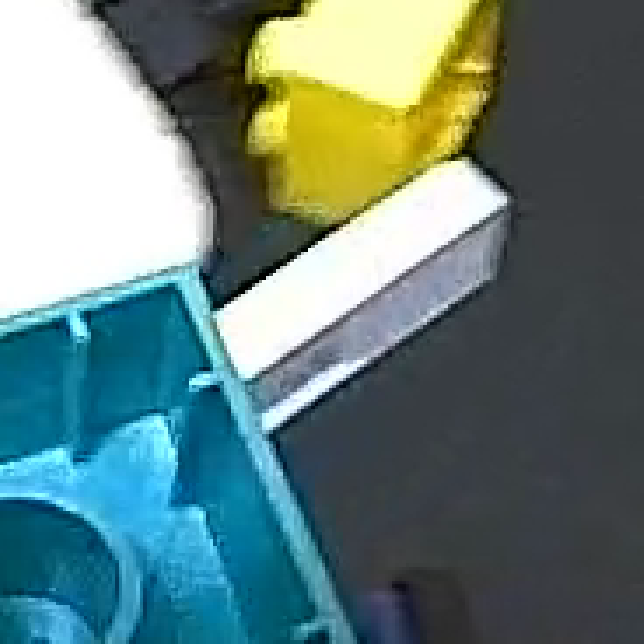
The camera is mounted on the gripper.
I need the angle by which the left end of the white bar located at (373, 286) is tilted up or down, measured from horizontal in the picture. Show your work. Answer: Ends: left (236, 373); right (509, 198)
Result: 33 deg down.
